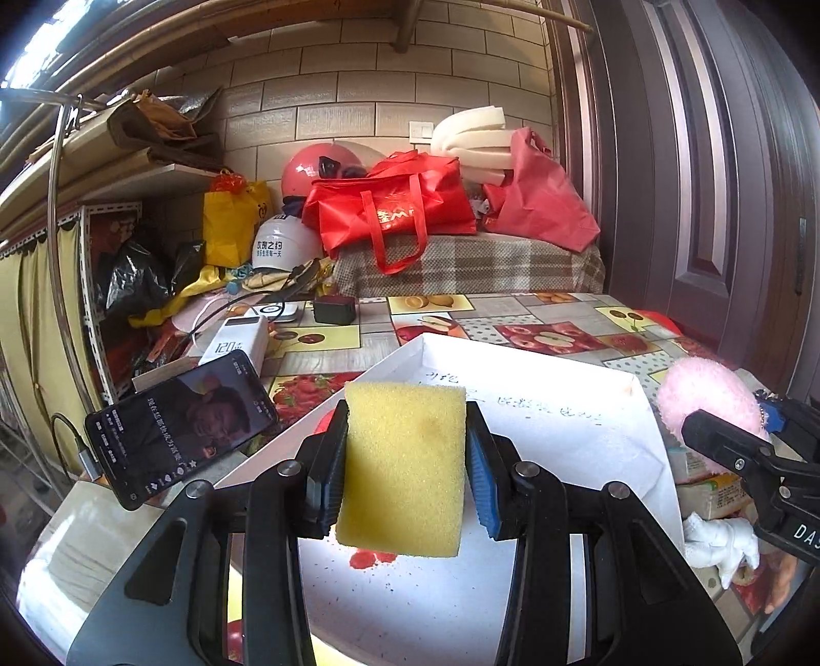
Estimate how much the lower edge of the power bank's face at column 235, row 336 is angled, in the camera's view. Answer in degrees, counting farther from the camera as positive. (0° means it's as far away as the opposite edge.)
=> -70
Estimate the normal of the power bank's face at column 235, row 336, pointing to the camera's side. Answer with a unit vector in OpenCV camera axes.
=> [0.02, -0.93, -0.38]
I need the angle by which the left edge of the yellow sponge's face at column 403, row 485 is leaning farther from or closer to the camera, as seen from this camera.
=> 3 deg farther from the camera
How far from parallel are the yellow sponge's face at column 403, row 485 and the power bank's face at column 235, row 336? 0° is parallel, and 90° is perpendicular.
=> 47 deg
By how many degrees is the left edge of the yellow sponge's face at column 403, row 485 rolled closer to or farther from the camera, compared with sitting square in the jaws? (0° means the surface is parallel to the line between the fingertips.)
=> 3 deg farther from the camera
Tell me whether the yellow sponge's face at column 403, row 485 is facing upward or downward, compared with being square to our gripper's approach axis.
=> Upward
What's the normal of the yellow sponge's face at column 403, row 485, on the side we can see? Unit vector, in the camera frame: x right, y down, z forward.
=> [-0.02, -0.37, -0.93]
